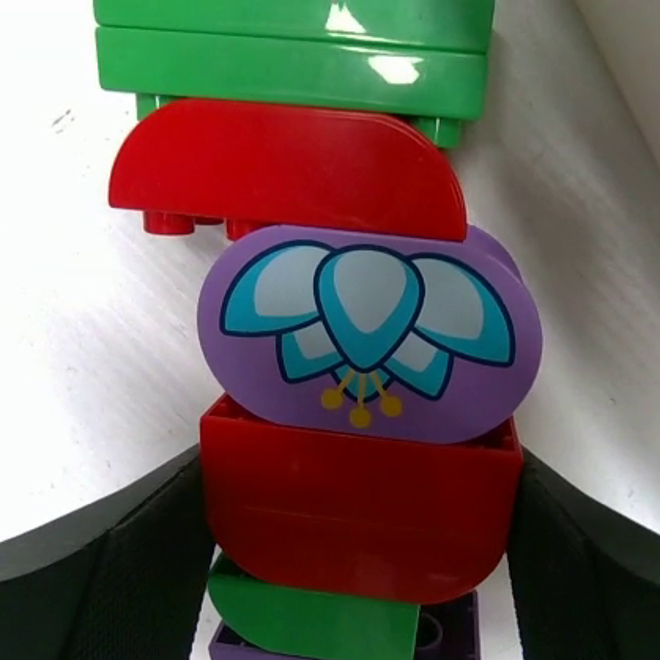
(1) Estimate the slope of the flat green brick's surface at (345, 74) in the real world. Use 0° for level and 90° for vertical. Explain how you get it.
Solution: Normal (right, down, forward): [-0.14, 0.25, -0.96]
Up: [-0.21, 0.27, -0.94]
Result: 4 deg
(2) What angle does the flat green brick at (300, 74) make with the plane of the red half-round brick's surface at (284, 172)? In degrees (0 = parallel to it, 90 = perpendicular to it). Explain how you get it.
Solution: Ends: right (485, 92); left (98, 56)
Axis, left to right (right, down, forward): [0.98, 0.11, -0.14]
Other normal: [-0.19, 0.25, -0.95]
Result: 2 deg
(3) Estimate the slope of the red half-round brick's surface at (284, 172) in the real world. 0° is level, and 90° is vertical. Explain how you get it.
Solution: Normal (right, down, forward): [-0.19, 0.25, -0.95]
Up: [-0.21, 0.27, -0.94]
Result: 2 deg
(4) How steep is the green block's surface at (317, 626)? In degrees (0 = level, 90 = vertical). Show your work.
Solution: Normal (right, down, forward): [-0.20, 0.22, -0.96]
Up: [-0.21, 0.27, -0.94]
Result: 3 deg
